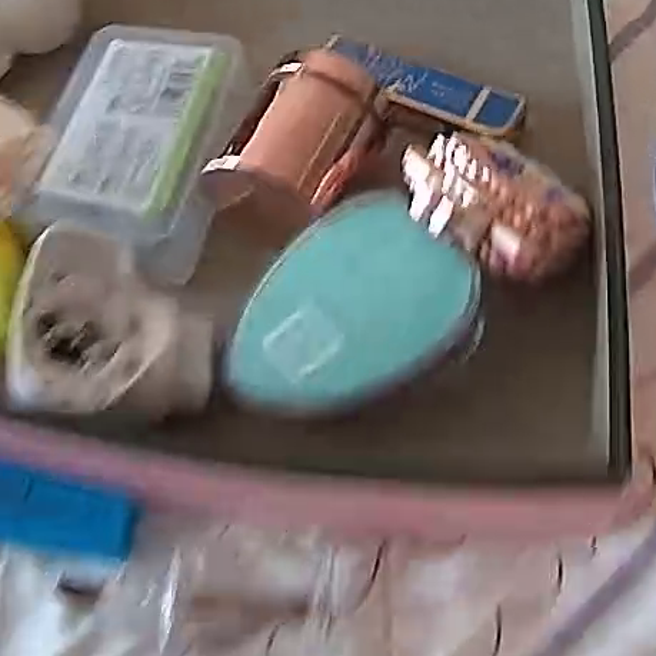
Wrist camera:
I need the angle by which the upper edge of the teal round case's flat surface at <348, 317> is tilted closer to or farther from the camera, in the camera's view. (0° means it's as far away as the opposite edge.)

21 degrees farther

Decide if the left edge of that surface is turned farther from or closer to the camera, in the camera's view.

farther

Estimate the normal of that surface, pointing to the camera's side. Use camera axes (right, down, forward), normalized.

[-0.17, -0.34, -0.92]

